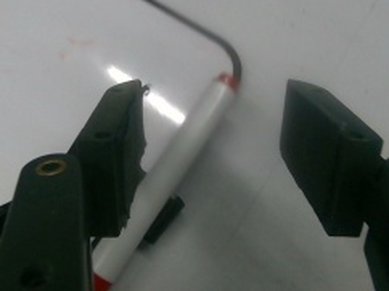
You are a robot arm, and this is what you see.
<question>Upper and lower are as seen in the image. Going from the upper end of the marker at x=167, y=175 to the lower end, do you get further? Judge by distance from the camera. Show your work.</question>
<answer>Ends: lower x=94, y=287; upper x=230, y=76
Axis, upper to lower (right, down, forward): (-0.49, 0.77, -0.40)
Result: Nope.</answer>
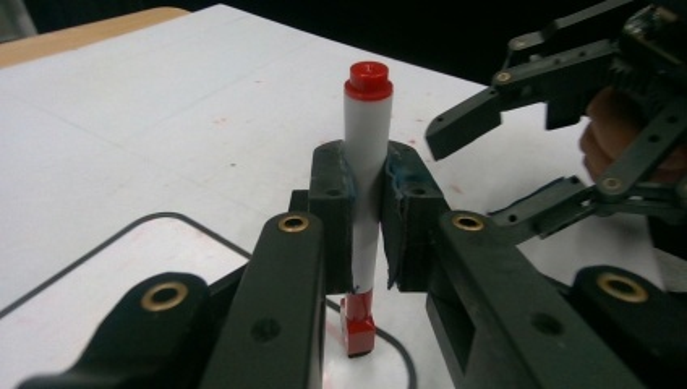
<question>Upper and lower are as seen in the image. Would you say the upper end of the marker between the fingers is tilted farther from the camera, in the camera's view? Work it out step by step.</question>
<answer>Ends: upper x=371, y=62; lower x=358, y=356
Axis, lower to upper (right, down, forward): (0.01, -0.86, -0.51)
Result: Nope.</answer>
